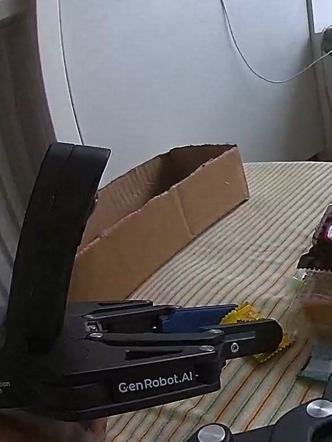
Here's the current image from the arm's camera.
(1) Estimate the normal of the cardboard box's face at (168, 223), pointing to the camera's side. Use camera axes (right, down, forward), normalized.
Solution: x=0.56, y=0.16, z=-0.81
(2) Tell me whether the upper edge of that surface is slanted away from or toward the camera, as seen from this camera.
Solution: toward
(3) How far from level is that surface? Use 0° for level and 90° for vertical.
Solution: 85 degrees
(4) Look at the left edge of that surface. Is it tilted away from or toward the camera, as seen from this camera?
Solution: toward
